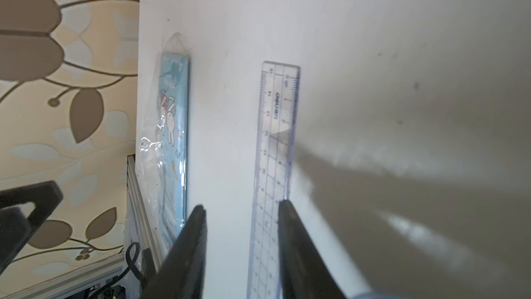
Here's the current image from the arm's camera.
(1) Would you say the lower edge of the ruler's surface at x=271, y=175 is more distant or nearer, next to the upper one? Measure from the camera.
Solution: More distant.
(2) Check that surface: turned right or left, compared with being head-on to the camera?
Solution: Left.
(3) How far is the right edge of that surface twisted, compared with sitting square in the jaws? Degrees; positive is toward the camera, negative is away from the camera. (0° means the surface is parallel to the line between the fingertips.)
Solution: 56
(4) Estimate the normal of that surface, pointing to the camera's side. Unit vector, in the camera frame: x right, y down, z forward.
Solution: (-0.76, 0.19, -0.62)
